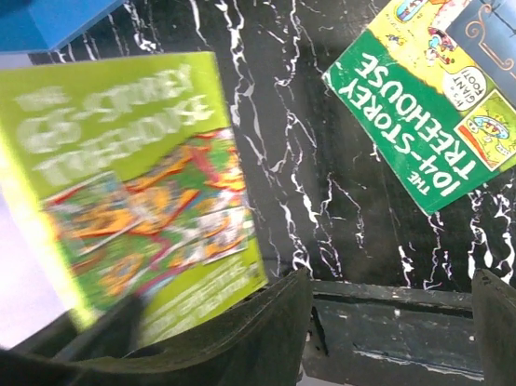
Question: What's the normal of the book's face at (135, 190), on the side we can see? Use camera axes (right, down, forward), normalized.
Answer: x=0.66, y=0.11, z=-0.74

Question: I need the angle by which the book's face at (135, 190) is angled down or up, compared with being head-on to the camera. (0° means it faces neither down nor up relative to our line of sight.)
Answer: Down by 6°.

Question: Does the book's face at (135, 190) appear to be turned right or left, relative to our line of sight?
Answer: Right.

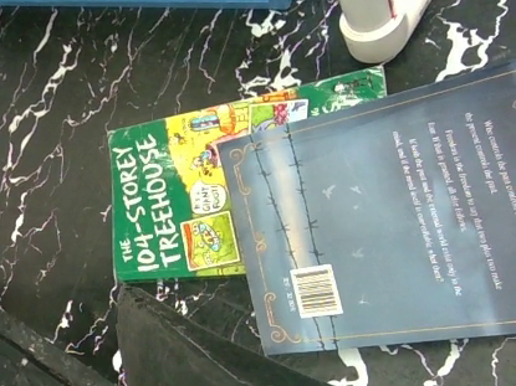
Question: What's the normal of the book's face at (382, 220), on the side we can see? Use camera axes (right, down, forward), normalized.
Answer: x=-0.15, y=-0.15, z=-0.98

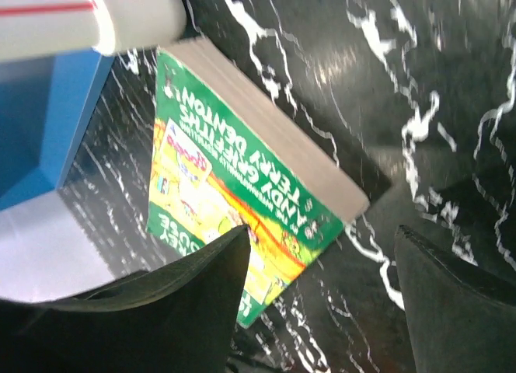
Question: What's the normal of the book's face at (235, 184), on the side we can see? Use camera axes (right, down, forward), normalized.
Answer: x=-0.70, y=0.46, z=-0.55

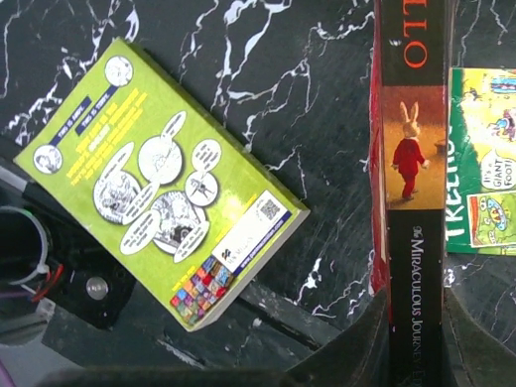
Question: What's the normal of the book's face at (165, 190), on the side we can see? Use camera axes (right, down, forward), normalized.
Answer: x=-0.43, y=-0.04, z=-0.90

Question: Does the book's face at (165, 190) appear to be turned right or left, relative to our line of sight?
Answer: Left.

